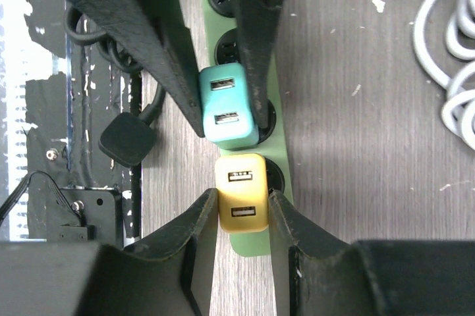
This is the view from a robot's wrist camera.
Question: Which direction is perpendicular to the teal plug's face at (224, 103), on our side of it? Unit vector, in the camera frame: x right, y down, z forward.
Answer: x=-0.15, y=-0.02, z=-0.99

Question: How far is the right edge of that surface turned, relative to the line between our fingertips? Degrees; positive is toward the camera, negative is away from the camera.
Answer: 7

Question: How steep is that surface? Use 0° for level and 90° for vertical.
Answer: 3 deg

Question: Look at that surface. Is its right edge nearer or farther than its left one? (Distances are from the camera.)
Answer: nearer

